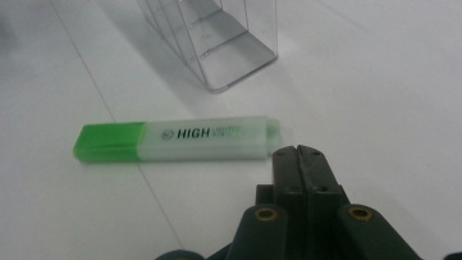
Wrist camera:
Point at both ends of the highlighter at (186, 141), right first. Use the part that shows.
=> (280, 138) and (72, 144)
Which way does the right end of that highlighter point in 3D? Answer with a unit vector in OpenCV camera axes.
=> x=0.98, y=-0.04, z=-0.19
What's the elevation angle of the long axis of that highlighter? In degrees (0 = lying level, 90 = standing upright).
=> 1 degree.
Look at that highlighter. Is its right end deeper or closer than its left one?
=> Closer.
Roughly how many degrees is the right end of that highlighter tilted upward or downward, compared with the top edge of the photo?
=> 2 degrees up.
